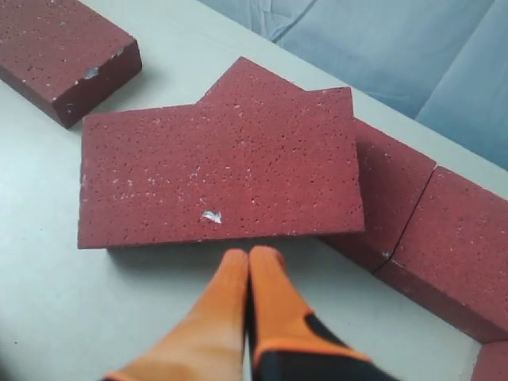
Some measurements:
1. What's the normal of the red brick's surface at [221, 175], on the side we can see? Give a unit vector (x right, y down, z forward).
(-0.21, -0.15, -0.97)
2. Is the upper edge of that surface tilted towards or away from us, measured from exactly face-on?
away
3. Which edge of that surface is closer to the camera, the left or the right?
right
